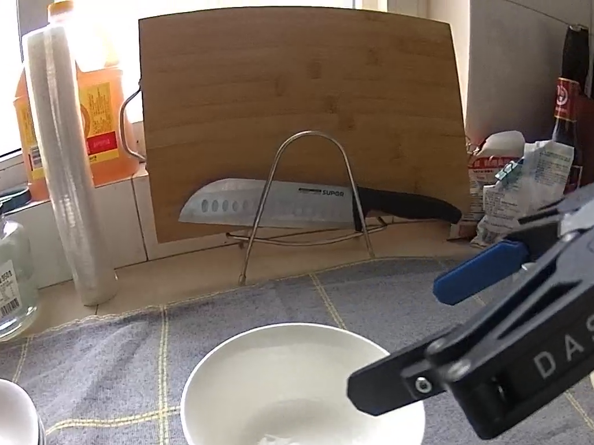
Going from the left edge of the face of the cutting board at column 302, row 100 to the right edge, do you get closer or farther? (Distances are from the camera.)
farther

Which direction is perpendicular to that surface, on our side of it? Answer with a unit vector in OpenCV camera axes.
(0.23, 0.01, -0.97)

